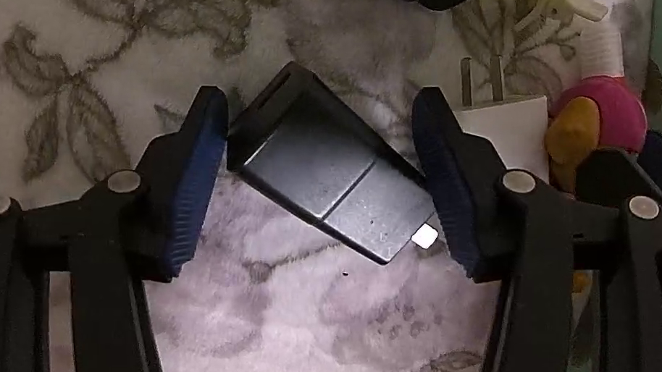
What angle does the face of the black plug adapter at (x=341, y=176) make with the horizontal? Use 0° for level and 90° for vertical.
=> 7 deg
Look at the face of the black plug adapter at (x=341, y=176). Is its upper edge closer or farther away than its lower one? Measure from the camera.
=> Closer
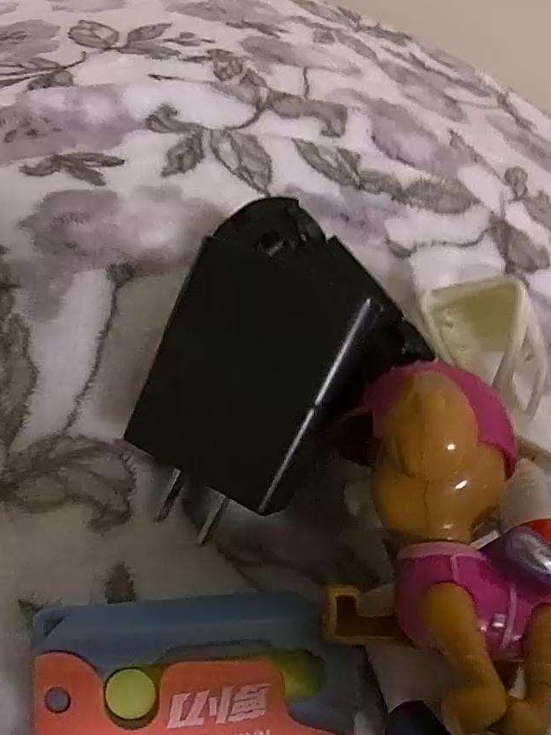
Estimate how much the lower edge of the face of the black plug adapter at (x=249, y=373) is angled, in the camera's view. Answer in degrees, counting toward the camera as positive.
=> 6
